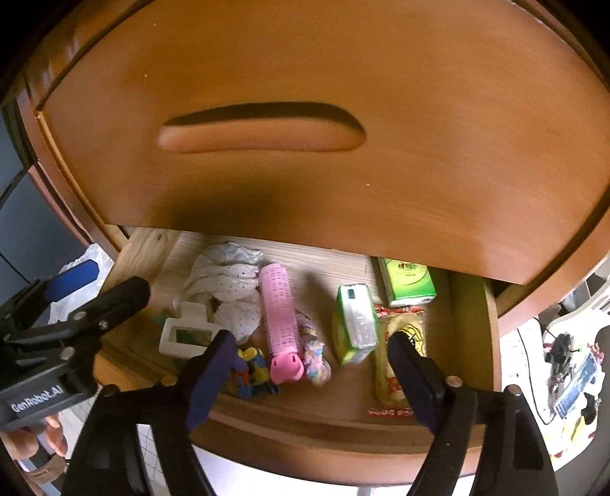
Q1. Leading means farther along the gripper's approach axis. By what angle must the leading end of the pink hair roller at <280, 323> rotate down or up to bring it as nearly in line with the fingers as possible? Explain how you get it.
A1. Ends: upper <272, 263>; lower <290, 383>
Axis, lower to upper (right, down, forward): [-0.18, -0.76, 0.63]
Fingers: [0.02, -0.17, 0.98]
Result: turn it down by 41 degrees

